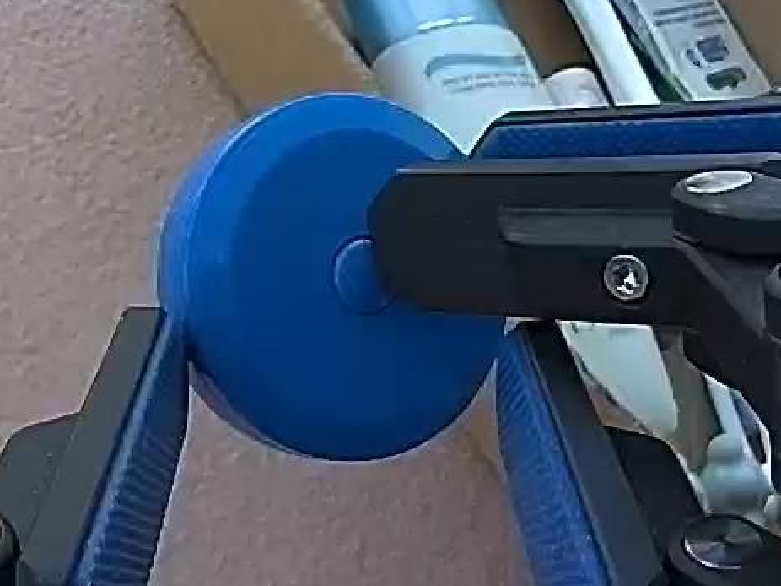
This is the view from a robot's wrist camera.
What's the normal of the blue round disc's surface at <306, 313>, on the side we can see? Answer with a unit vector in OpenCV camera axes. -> x=0.28, y=-0.04, z=-0.96
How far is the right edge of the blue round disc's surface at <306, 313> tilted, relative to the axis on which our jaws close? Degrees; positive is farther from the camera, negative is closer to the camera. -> 13
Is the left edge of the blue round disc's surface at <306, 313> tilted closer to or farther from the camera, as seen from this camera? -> closer
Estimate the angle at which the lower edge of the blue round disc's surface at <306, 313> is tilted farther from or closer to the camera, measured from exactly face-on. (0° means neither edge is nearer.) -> closer by 1 degree
